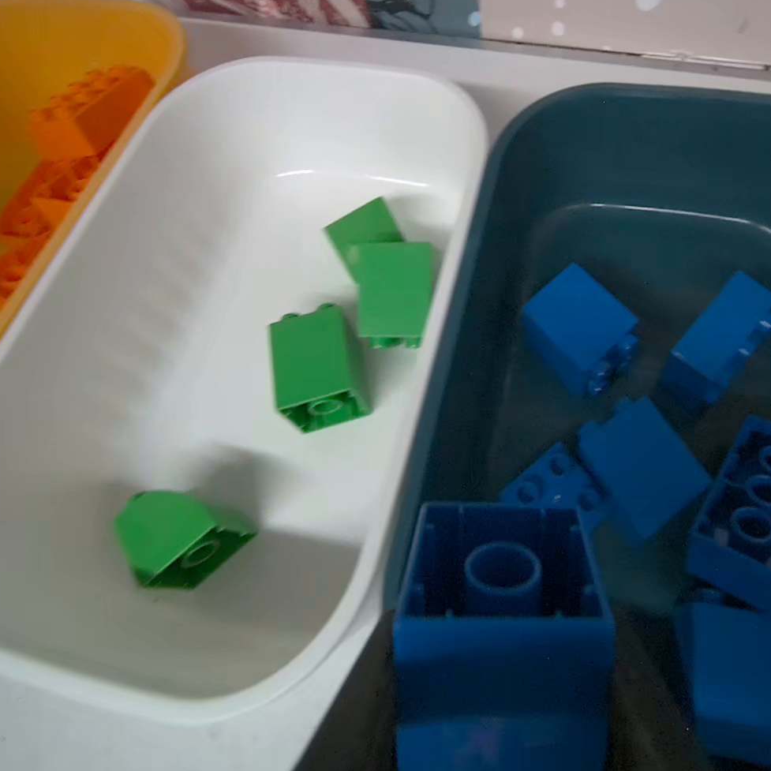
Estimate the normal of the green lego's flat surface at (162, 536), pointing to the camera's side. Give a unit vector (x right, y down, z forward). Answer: [-0.30, -0.35, -0.89]
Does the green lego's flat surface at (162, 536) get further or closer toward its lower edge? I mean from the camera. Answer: Closer
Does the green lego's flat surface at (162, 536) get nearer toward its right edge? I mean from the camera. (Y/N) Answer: Y
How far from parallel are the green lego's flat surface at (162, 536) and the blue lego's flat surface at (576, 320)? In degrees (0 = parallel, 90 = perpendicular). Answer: 1 degree
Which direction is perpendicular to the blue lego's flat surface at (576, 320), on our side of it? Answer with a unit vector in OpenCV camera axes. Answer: [-0.28, -0.37, -0.89]
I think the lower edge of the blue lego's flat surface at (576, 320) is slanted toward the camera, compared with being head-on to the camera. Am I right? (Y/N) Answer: Y
